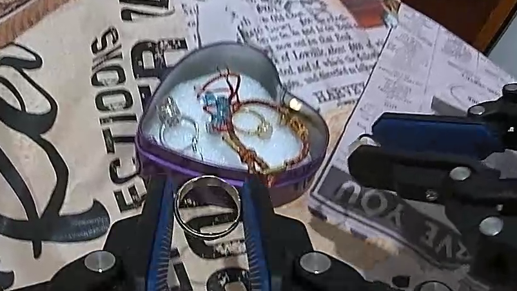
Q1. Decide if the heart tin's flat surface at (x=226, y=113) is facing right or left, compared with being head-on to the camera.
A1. right

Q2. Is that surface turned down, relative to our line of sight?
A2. no

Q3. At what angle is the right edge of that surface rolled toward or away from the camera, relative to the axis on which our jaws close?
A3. 12 deg away from the camera

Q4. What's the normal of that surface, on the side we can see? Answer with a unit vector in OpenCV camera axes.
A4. [0.31, -0.64, -0.70]

